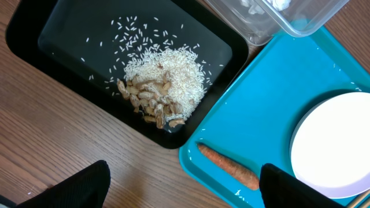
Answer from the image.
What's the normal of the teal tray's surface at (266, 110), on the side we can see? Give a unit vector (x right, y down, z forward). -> (0.04, 0.21, -0.98)
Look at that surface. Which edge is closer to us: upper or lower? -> upper
